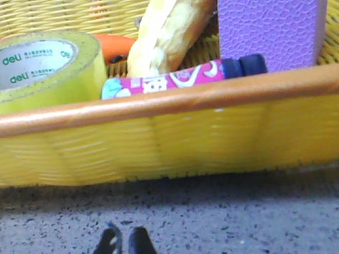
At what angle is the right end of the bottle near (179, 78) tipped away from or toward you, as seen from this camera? toward by 1°
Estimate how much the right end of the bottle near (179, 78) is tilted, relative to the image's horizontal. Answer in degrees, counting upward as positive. 10
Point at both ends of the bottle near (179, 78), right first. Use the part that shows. (266, 62) and (100, 92)
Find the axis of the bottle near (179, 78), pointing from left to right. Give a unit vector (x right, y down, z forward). (0.99, -0.14, -0.06)
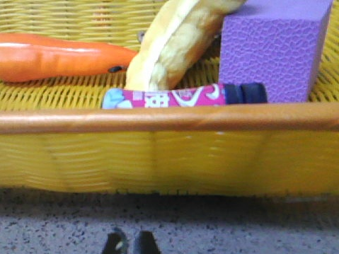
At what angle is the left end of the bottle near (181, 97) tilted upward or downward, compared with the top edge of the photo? down by 3°
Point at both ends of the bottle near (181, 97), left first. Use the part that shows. (101, 101) and (267, 92)
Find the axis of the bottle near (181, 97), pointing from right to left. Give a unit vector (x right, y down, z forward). (-1.00, 0.03, 0.01)
